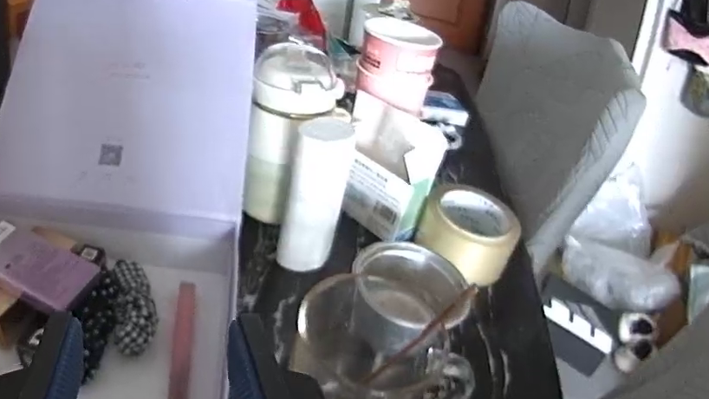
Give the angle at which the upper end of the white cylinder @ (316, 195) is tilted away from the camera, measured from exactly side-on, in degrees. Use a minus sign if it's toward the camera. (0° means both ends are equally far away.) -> -32
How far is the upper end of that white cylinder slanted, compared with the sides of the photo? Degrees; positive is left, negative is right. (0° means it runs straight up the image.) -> -13
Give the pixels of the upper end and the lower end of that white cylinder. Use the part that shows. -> (333, 117) and (297, 272)
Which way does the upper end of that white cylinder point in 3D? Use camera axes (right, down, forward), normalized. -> x=0.23, y=-0.83, z=-0.51
